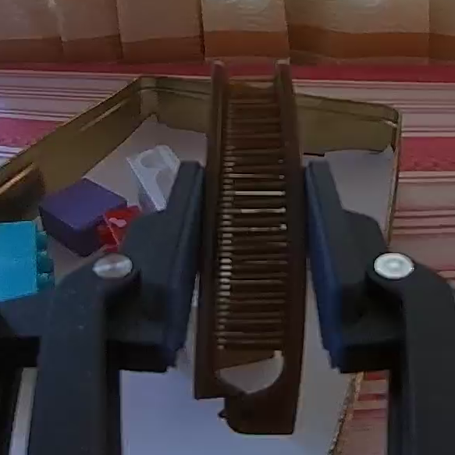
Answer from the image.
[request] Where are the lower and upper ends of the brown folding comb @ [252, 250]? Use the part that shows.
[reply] [246, 435] and [258, 62]
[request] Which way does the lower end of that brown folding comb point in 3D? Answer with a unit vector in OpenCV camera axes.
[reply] [-0.06, 0.94, -0.34]
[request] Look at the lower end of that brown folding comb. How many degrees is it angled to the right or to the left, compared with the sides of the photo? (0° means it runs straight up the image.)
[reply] To the left by 2 degrees.
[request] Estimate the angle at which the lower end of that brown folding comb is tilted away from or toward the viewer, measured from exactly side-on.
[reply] Toward the viewer by 20 degrees.
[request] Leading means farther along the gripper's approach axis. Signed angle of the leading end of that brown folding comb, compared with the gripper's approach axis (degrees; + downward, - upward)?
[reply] -34
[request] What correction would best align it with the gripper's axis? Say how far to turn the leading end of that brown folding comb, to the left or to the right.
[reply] Turn it to the left by 2 degrees.
